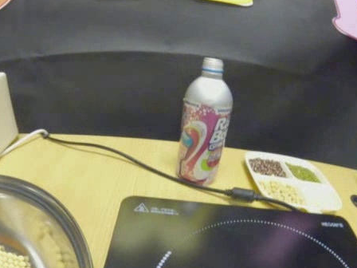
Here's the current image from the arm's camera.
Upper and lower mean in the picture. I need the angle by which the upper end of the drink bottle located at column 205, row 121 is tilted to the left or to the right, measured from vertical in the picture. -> Right by 6 degrees.
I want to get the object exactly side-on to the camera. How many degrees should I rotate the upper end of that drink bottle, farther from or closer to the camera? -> Turn it farther from the camera by 8 degrees.
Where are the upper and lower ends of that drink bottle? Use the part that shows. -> column 209, row 57 and column 196, row 185
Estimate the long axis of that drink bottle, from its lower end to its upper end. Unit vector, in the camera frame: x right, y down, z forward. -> x=0.09, y=-0.98, z=-0.19
